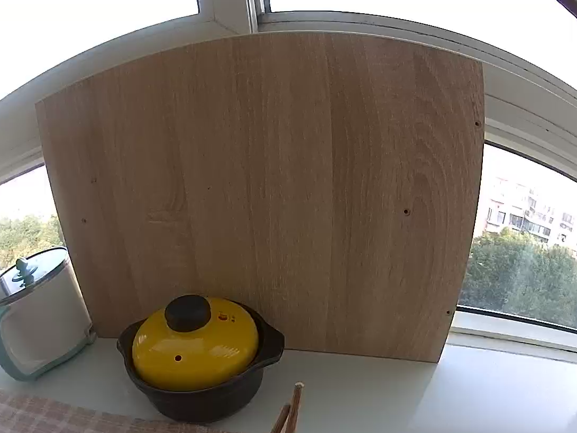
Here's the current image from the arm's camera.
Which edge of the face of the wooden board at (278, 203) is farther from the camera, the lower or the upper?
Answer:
The lower edge.
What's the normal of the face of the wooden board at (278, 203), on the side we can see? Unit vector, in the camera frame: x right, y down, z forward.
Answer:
x=-0.10, y=0.25, z=-0.96
